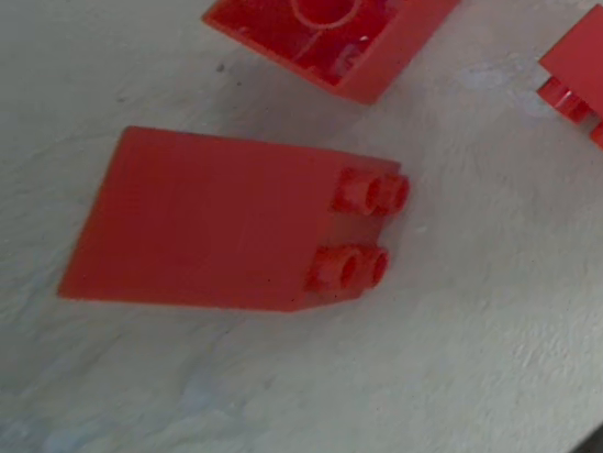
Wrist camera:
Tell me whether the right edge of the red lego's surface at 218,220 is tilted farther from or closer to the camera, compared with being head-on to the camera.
closer

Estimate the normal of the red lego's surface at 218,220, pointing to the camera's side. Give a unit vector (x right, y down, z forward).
x=-0.36, y=-0.05, z=-0.93

